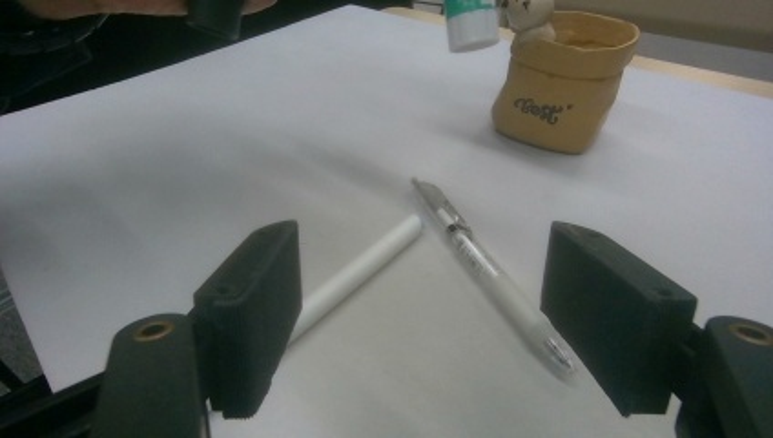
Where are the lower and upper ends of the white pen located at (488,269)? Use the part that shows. (570,376) and (416,177)
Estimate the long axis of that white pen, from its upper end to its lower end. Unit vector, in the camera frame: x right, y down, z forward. (0.40, 0.65, -0.65)
